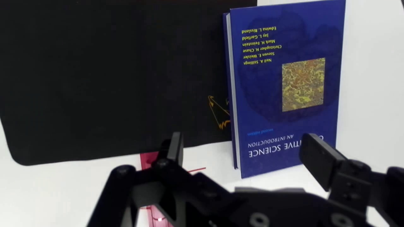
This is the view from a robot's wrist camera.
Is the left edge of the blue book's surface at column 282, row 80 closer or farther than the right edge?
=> Closer
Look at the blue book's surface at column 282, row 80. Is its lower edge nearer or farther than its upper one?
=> Farther
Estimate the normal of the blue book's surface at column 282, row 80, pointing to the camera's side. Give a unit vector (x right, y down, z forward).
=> x=0.23, y=0.26, z=-0.94
